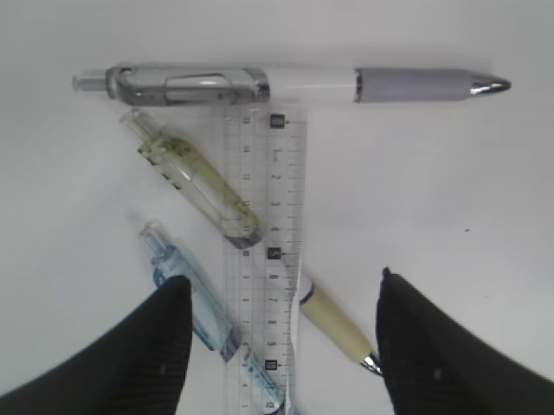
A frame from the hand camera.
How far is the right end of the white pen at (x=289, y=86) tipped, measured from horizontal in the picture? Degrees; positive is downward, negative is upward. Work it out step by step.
Ends: right (x=510, y=86); left (x=73, y=84)
Result: 0

